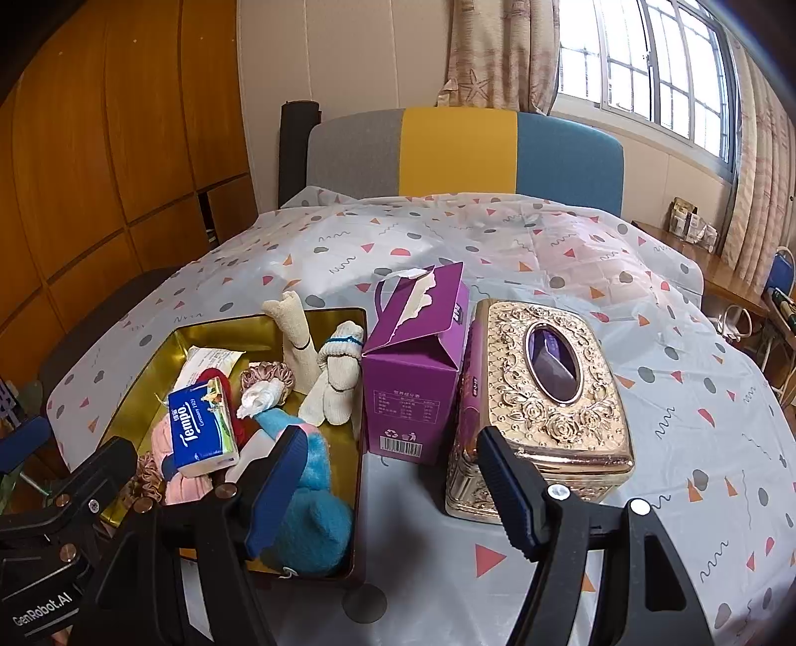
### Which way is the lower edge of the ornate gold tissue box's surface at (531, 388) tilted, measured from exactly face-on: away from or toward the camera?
Toward.

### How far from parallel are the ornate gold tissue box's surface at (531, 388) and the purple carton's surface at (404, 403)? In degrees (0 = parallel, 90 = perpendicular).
88 deg.

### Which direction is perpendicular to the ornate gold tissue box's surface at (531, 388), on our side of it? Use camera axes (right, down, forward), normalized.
x=-0.01, y=-0.81, z=-0.59

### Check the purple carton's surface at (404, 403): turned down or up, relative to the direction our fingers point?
Down.

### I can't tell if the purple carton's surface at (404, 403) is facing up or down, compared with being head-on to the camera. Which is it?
Down.

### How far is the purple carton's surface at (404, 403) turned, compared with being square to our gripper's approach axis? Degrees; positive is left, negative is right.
13

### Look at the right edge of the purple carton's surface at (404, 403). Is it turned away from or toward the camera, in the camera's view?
Toward.

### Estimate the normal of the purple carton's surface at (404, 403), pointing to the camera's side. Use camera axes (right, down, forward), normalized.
x=-0.19, y=0.56, z=-0.81

